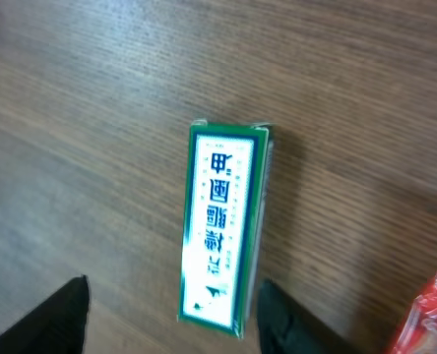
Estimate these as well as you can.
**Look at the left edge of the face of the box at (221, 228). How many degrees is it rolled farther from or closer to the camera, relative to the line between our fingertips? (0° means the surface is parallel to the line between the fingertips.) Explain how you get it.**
Normal (right, down, forward): (-0.28, 0.16, -0.95)
Line between the fingertips: (0.99, 0.01, 0.14)
Result: 24 degrees farther.

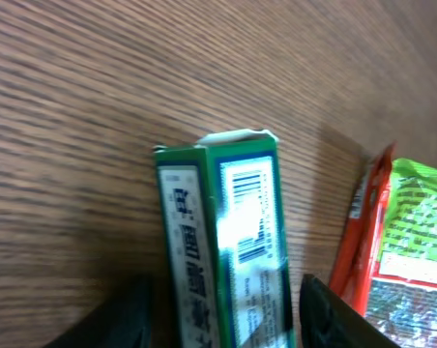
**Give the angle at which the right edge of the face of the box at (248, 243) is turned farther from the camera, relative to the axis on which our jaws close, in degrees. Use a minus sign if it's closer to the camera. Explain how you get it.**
Normal (right, down, forward): (0.54, 0.02, -0.84)
Line between the fingertips: (1.00, 0.01, -0.03)
Result: 34

